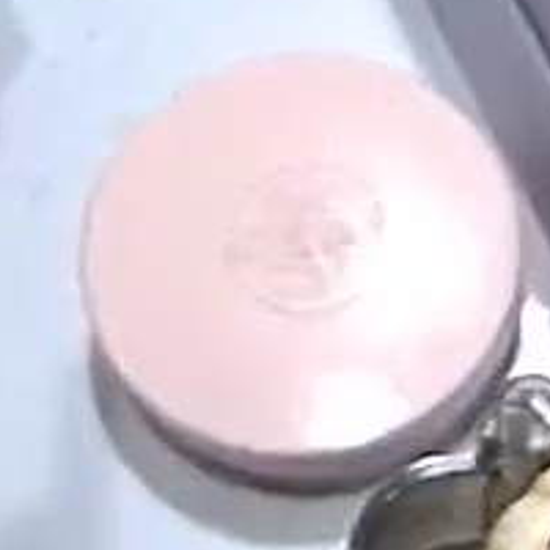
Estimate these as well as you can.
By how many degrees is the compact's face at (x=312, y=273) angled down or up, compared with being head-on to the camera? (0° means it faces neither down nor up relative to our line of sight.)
up by 16 deg

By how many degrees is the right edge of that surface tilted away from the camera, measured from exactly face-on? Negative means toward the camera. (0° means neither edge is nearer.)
-7

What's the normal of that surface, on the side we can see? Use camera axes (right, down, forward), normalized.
(-0.14, -0.28, -0.95)

